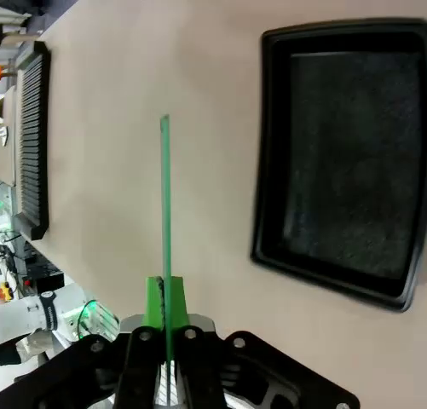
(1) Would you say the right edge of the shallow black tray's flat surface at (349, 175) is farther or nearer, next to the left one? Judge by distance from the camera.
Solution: Nearer.
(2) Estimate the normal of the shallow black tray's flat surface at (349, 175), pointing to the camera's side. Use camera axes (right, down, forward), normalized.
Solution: [-0.66, 0.08, -0.75]
